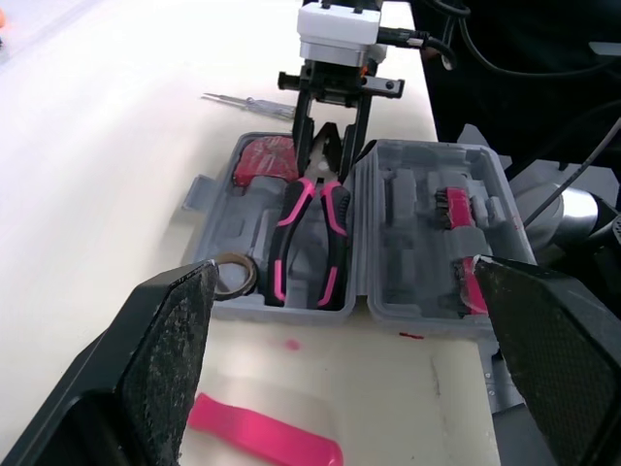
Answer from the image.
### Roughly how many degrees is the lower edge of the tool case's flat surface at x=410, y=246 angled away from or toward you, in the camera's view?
41 degrees toward me

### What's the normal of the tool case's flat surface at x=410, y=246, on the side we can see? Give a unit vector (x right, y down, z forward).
(0.00, -0.67, -0.74)

